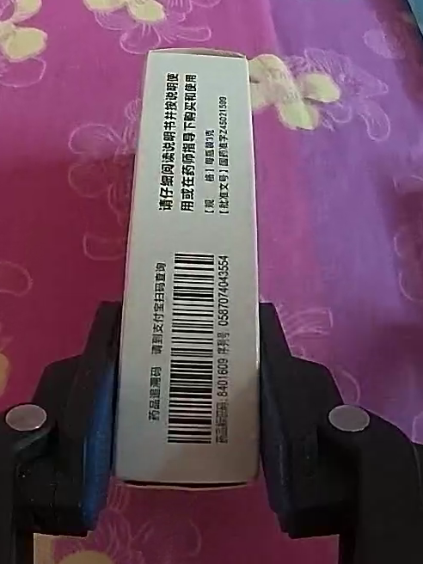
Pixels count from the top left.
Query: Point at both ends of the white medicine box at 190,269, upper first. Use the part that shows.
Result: 199,49 and 180,488
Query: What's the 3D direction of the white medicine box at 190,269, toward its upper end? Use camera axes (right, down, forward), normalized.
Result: [0.02, -0.94, 0.34]
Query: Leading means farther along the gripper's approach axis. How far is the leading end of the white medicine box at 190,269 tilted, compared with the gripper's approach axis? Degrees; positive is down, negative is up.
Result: -46
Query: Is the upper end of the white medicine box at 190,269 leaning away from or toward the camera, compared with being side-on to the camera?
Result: Away
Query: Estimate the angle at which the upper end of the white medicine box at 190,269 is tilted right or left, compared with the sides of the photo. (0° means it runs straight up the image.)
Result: 2 degrees right
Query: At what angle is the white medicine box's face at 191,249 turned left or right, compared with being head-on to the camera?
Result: 3 degrees right
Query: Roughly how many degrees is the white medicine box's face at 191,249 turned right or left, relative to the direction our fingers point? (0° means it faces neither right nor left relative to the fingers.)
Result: 2 degrees right
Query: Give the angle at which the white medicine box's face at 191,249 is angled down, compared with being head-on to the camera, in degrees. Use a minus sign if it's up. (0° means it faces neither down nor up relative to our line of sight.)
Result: -23
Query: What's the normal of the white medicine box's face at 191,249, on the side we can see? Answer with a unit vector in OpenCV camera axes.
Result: [0.09, -0.34, -0.94]
